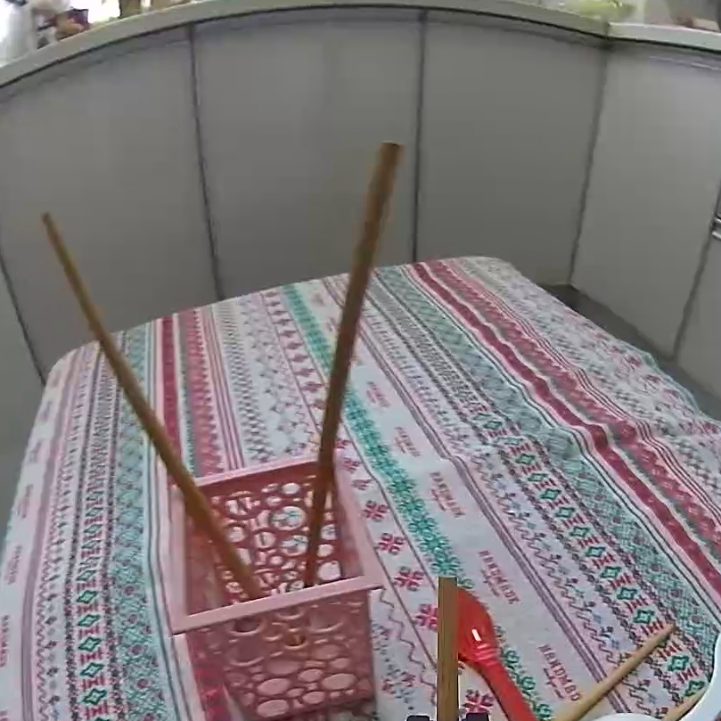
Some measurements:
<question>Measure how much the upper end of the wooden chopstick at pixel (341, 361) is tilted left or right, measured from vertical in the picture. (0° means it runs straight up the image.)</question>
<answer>11 degrees right.</answer>
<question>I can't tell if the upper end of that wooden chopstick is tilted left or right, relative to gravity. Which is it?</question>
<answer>Right.</answer>
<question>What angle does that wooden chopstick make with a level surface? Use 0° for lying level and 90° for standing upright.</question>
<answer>68 degrees.</answer>
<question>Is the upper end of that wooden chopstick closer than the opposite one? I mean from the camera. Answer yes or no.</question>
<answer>Yes.</answer>
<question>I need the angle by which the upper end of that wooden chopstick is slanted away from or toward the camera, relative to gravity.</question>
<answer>18 degrees away.</answer>
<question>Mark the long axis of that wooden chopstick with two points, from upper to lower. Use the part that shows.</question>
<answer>(393, 143) and (307, 587)</answer>
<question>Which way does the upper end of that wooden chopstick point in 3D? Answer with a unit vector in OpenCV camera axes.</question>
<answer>(0.18, -0.97, -0.19)</answer>
